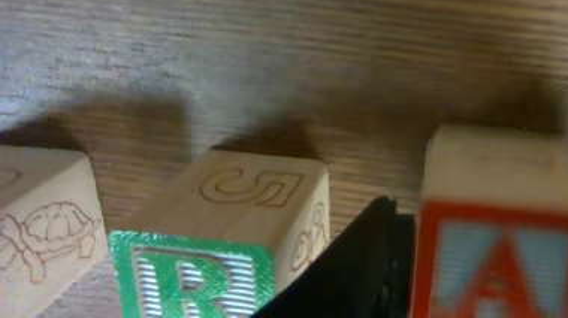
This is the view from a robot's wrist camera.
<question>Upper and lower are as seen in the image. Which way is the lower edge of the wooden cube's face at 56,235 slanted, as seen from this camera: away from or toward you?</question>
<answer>away</answer>
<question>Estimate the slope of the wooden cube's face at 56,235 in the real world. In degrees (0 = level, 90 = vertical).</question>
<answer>89 degrees</answer>
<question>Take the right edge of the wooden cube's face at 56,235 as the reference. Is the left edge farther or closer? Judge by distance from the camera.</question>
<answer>closer</answer>
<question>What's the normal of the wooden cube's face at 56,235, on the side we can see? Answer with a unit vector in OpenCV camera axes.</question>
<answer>x=0.93, y=0.09, z=-0.36</answer>
